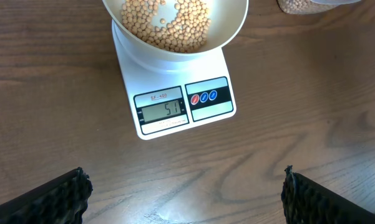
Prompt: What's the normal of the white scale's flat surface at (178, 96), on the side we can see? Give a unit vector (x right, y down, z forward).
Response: x=0.28, y=-0.02, z=-0.96

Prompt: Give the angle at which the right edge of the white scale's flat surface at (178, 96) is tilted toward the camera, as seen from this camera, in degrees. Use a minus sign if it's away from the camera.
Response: -14

